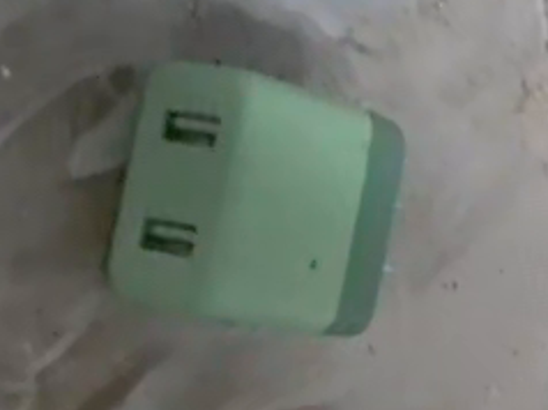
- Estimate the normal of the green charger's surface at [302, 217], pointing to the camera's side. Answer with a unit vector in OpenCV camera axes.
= (0.70, 0.13, -0.70)
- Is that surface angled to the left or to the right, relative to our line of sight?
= right
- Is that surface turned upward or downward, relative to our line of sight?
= down
